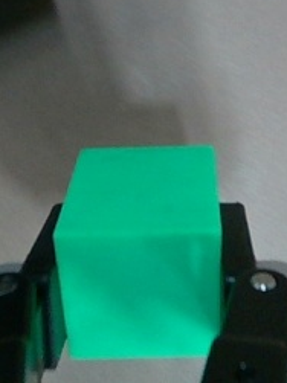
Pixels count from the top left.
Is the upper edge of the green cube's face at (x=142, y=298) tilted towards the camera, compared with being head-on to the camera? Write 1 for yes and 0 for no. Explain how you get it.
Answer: Normal (right, down, forward): [-0.06, 0.46, -0.88]
Result: 1
